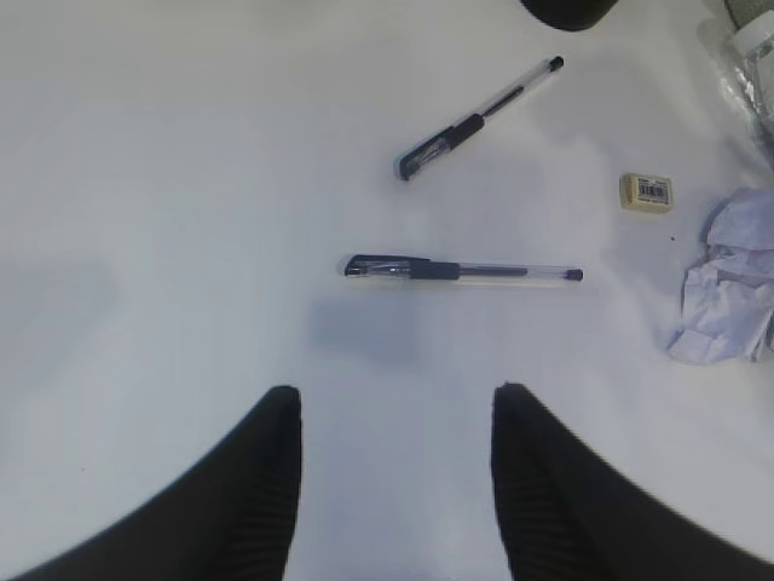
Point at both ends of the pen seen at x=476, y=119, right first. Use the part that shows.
x=562, y=58 and x=399, y=174
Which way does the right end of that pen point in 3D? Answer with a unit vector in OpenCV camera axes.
(0.71, -0.58, 0.40)
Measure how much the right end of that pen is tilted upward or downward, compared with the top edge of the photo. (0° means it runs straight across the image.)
36° up
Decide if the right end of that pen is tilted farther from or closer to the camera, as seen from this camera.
farther
